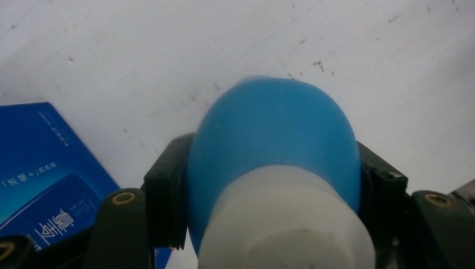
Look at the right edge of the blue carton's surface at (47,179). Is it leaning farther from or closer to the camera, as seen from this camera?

Farther

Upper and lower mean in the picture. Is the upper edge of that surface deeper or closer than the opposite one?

Deeper

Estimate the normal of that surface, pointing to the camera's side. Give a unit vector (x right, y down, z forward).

x=0.83, y=-0.54, z=-0.11

